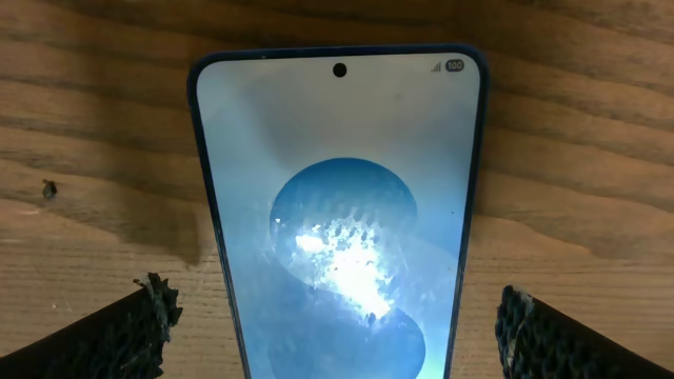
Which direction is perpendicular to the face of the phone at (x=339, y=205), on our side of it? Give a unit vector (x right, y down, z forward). [0.04, 0.37, -0.93]
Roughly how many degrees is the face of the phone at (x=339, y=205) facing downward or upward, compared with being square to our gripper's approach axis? Up by 4°.
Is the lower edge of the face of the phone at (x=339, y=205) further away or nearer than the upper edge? Further away.
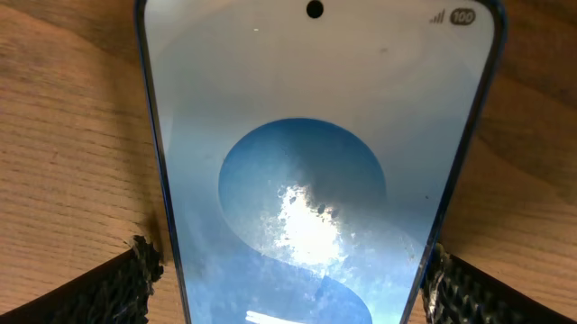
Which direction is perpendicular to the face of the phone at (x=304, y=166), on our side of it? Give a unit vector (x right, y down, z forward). [-0.07, 0.42, -0.91]
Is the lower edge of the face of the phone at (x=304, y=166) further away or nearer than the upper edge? Further away.
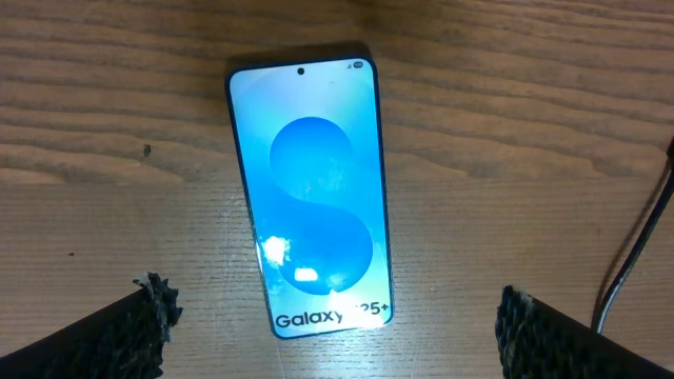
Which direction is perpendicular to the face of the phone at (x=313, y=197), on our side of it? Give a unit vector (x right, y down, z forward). [0.08, 0.25, -0.96]
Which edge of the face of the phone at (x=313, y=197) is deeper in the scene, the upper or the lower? Lower.
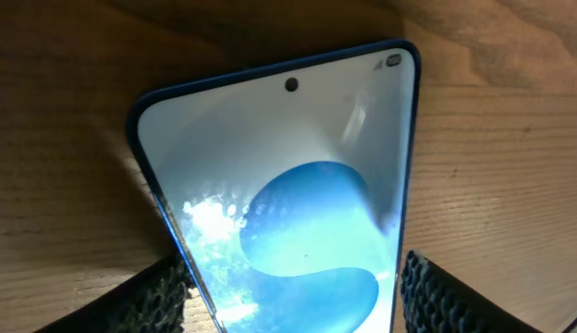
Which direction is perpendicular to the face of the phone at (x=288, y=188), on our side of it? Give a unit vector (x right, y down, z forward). [0.27, 0.40, -0.88]
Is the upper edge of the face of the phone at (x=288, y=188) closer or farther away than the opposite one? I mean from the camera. Closer.
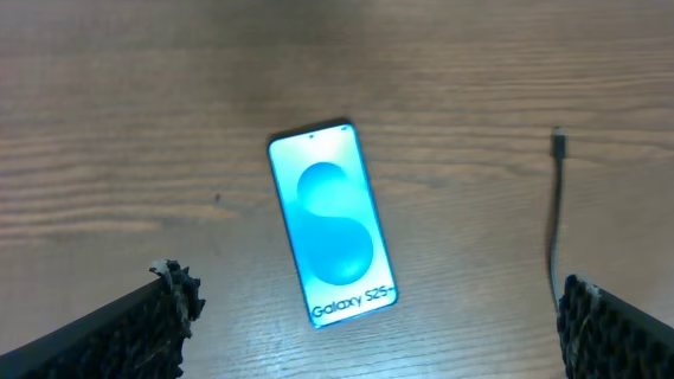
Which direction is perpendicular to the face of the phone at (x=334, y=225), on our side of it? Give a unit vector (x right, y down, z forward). [0.05, -0.04, -1.00]
